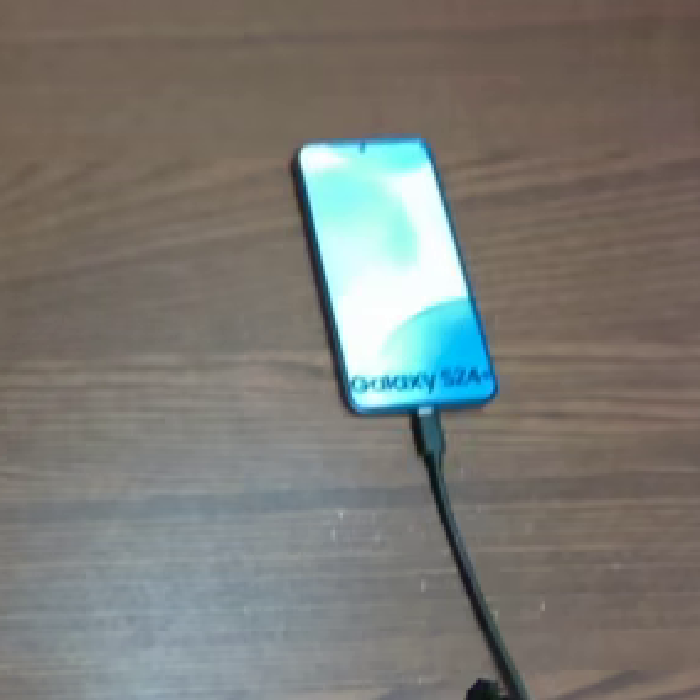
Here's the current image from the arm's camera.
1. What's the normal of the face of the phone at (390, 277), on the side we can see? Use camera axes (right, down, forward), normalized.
(0.29, -0.44, -0.85)
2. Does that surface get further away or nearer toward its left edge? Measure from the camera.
Nearer.
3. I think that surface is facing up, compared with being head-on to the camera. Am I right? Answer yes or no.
Yes.
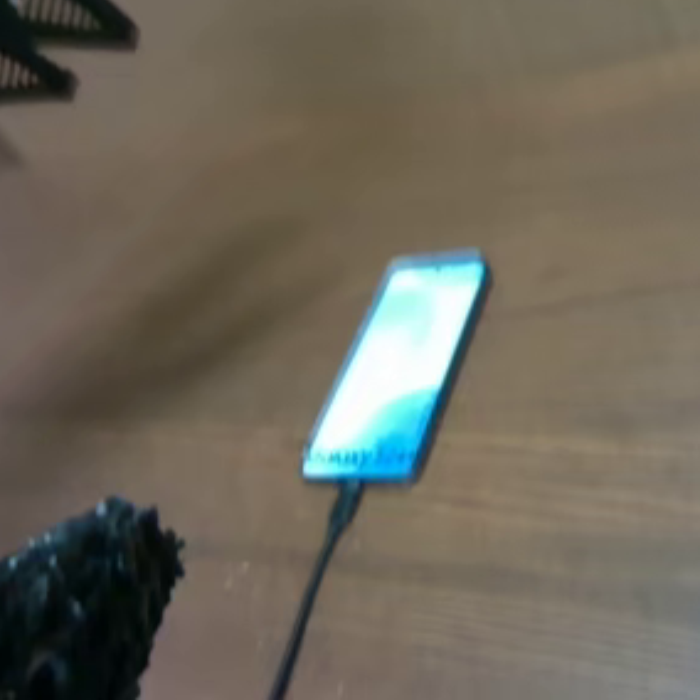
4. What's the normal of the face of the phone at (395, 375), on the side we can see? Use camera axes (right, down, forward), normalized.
(-0.49, -0.63, -0.60)
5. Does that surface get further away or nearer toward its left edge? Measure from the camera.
Further away.
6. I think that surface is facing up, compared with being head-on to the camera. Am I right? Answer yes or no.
Yes.
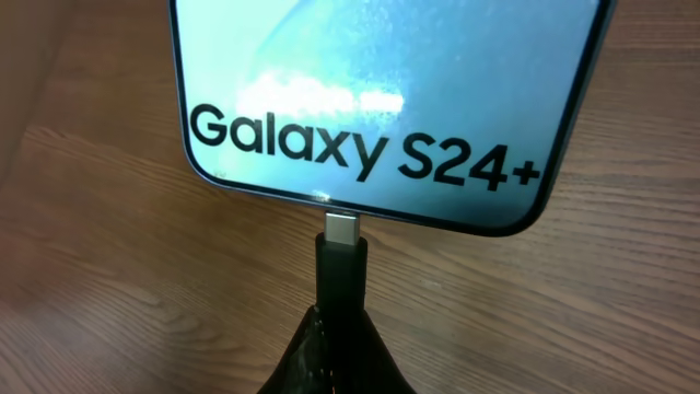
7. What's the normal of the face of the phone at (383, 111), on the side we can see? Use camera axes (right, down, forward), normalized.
(-0.21, 0.36, -0.91)
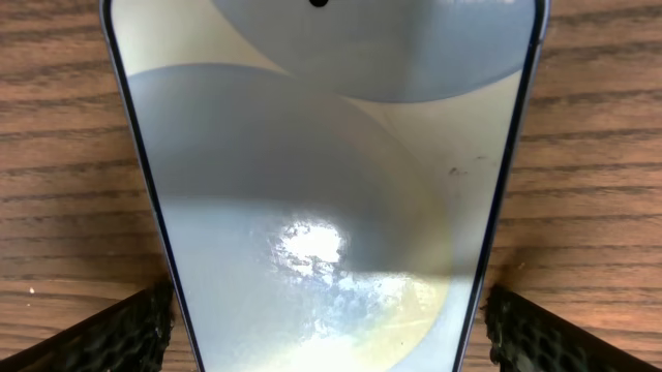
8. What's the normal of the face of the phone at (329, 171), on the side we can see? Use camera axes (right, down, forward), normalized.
(-0.02, 0.43, -0.90)
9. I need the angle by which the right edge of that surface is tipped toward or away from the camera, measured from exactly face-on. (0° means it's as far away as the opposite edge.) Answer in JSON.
{"direction": "toward", "degrees": 1}
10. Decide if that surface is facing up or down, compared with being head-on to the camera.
Down.
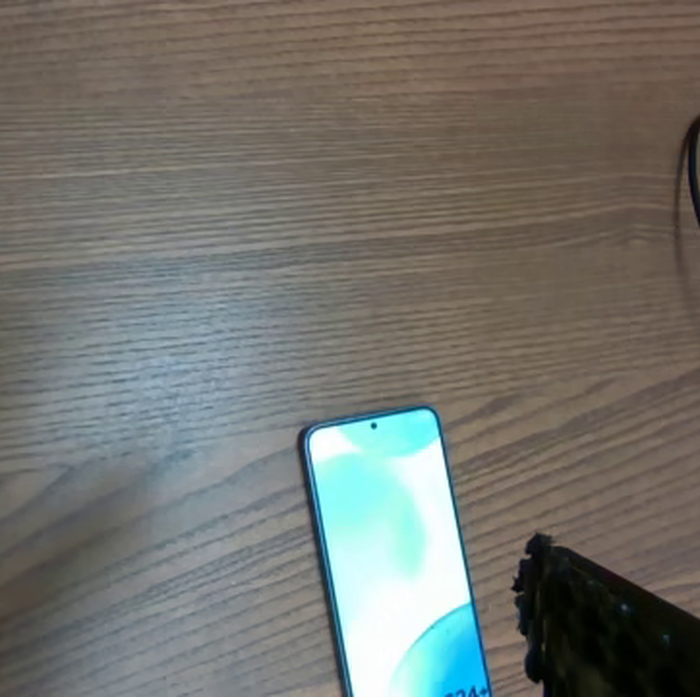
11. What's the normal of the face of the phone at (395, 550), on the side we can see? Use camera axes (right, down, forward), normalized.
(0.42, -0.12, -0.90)
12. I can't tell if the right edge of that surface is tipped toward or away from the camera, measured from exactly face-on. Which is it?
Away.
